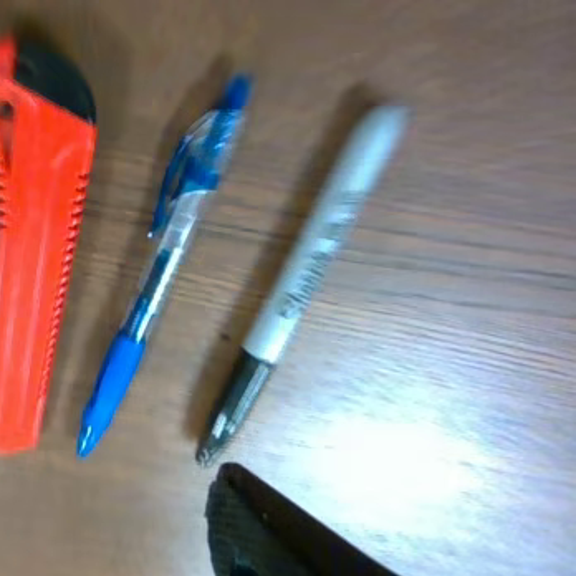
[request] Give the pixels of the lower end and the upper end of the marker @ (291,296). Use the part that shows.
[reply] (200,464) and (393,104)
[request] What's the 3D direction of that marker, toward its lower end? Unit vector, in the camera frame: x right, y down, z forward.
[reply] (-0.43, 0.88, 0.20)
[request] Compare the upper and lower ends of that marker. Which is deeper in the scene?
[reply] lower
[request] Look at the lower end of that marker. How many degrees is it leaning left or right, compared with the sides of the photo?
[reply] 28° left
